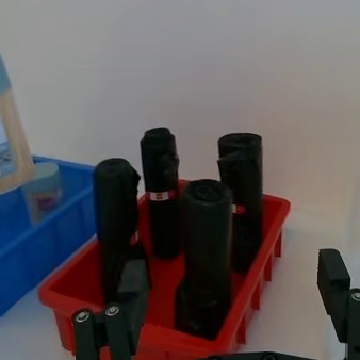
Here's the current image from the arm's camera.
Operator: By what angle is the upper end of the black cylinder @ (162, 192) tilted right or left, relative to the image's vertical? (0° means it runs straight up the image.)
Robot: Left by 4 degrees.
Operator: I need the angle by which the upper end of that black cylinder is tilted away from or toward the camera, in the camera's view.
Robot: Toward by 30 degrees.
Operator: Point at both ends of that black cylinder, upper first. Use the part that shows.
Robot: (158, 128) and (167, 258)
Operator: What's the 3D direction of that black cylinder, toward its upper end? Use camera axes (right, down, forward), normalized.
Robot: [-0.04, -0.88, -0.47]
